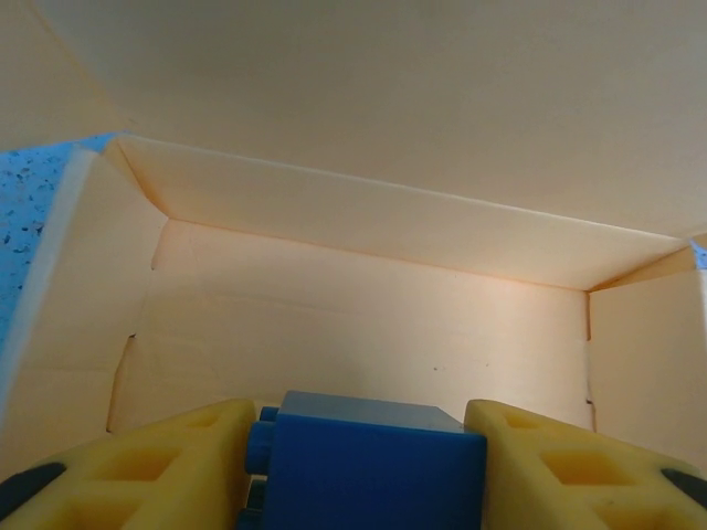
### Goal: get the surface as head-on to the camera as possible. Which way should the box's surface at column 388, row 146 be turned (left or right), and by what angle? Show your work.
Normal (right, down, forward): (-0.11, 0.93, -0.36)
Result: Turn it 6° right.

